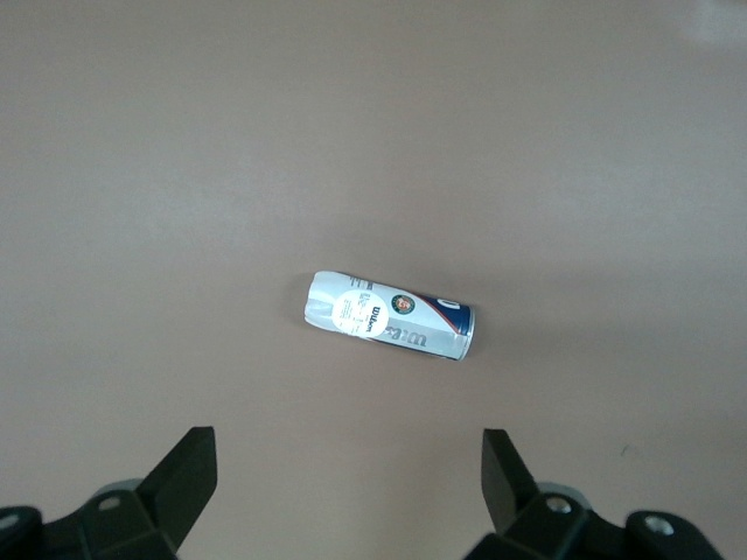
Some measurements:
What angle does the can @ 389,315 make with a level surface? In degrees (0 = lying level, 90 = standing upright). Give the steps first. Ends: right 472,336; left 308,295
Axis, left to right (right, down, forward): (0.97, 0.25, 0.03)
Up: (0.02, 0.10, -0.99)
Result: 1 degree.
